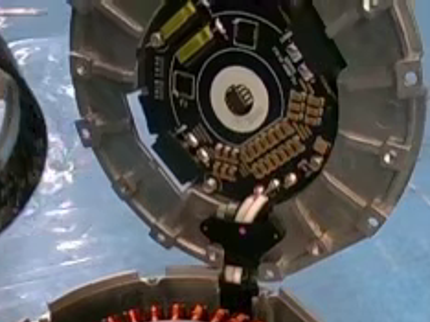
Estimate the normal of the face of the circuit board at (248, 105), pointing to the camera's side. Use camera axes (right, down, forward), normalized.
[-0.39, 0.39, -0.83]
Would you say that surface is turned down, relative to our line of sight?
yes
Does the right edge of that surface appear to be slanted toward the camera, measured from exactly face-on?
yes
